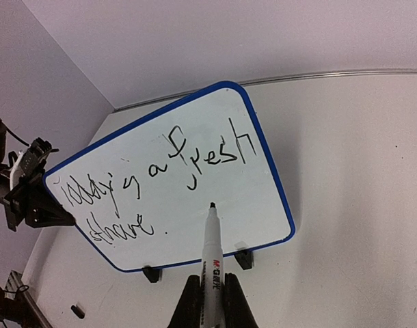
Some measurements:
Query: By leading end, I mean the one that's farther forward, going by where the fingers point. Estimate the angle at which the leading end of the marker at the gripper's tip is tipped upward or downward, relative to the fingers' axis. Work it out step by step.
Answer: Ends: upper 212,203; lower 212,327
Axis, lower to upper (right, down, forward): x=0.02, y=-0.45, z=0.89
Fingers: x=0.02, y=-0.44, z=0.90
Result: 1 degree upward
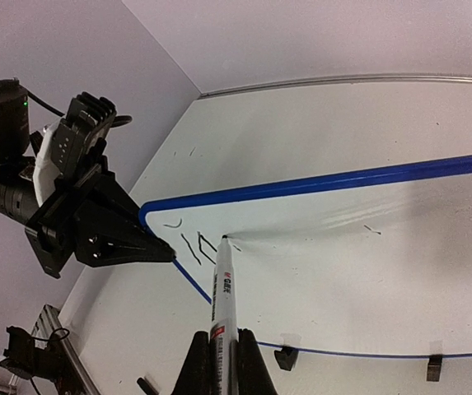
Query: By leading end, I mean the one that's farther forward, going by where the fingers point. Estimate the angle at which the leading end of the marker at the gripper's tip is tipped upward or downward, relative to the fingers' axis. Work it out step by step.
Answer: Ends: upper 223,236; lower 224,394
Axis, lower to upper (right, down, forward): x=-0.05, y=-0.34, z=0.94
Fingers: x=-0.04, y=-0.44, z=0.90
Result: 7 degrees downward
